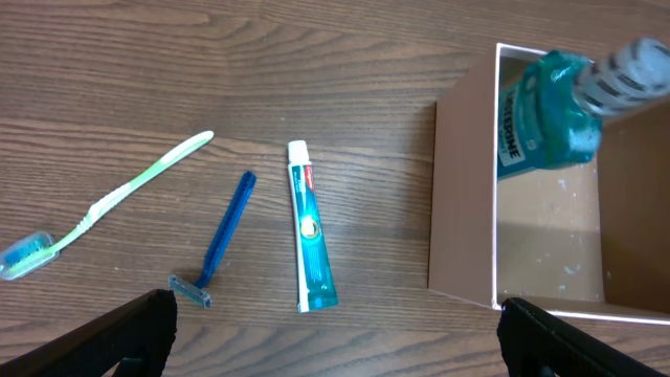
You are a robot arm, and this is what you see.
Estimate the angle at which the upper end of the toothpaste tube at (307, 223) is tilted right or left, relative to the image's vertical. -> Left by 8°
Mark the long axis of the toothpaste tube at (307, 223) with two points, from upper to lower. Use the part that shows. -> (297, 141) and (319, 309)
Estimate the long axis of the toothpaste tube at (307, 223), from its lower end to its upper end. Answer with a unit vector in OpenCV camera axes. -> (-0.13, -0.99, 0.05)
